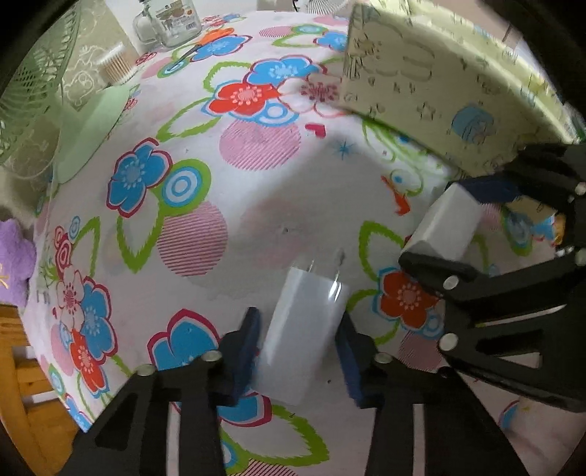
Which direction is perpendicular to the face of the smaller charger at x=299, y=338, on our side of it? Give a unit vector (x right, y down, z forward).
x=0.02, y=-0.18, z=-0.98
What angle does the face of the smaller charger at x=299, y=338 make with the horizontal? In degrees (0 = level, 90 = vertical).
7°.
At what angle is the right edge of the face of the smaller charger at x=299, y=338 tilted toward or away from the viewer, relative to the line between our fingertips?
1° away from the viewer.
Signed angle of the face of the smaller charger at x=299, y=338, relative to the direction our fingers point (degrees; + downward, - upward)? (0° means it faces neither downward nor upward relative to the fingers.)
-21
